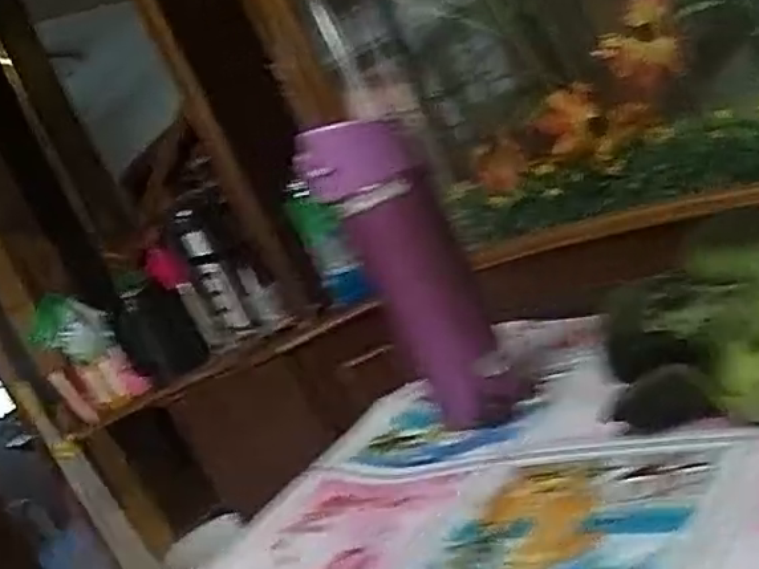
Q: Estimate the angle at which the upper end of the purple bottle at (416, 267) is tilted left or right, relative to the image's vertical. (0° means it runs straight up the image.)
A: left by 25 degrees
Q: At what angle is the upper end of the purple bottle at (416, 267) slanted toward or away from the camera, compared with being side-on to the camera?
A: toward by 6 degrees
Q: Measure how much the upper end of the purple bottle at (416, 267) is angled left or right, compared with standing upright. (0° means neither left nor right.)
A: left by 1 degree
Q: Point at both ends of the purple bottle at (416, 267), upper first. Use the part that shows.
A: (341, 113) and (489, 425)
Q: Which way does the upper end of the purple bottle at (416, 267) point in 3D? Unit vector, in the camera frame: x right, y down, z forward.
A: [-0.43, -0.90, -0.11]
